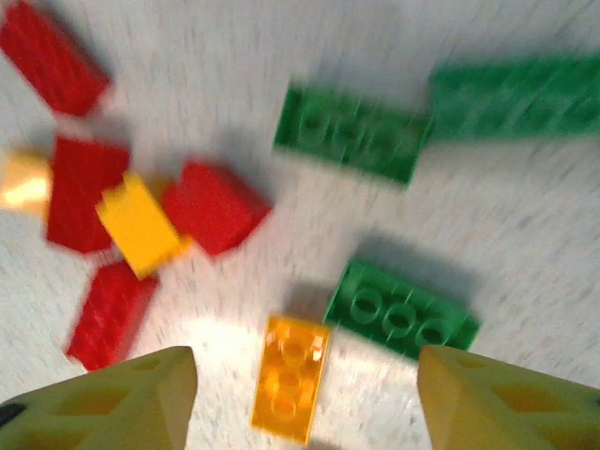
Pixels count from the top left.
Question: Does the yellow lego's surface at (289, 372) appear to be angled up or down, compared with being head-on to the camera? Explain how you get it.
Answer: Normal (right, down, forward): (-0.23, 0.15, -0.96)
Result: Down

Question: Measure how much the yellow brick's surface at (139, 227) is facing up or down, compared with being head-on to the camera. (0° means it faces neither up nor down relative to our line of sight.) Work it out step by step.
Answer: Normal (right, down, forward): (-0.24, 0.12, -0.96)
Result: 9° down

